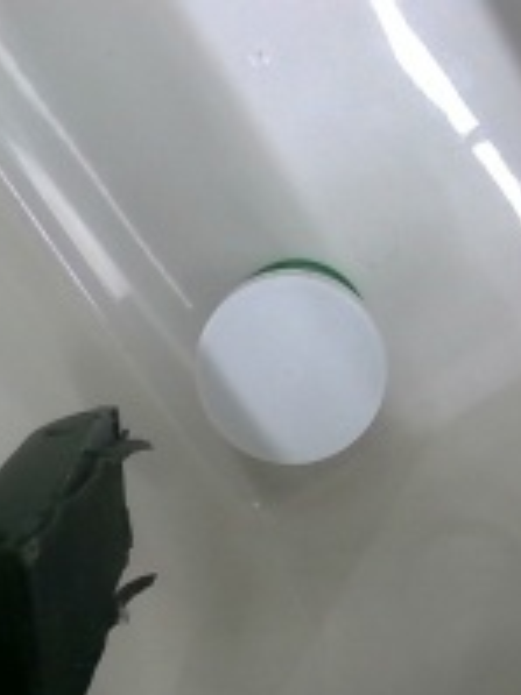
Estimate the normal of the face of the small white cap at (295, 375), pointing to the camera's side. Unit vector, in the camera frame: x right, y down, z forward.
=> x=-0.11, y=0.13, z=-0.98
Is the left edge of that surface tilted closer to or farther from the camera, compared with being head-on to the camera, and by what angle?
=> Farther by 4°.
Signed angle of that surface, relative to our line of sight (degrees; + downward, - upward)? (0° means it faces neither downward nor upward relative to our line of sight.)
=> 10
